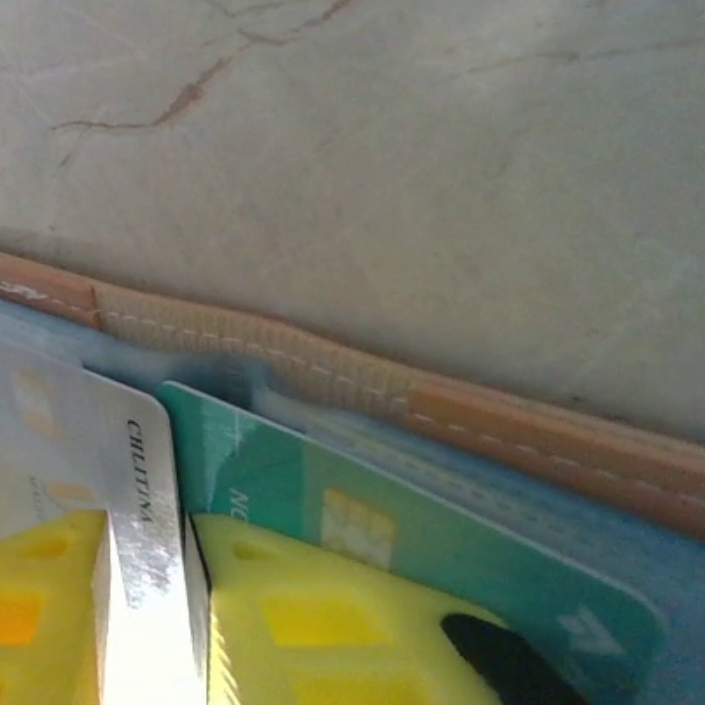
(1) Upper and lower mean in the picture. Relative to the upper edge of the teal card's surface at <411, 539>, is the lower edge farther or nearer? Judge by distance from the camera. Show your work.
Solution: Normal (right, down, forward): [-0.45, 0.41, -0.79]
Result: Farther
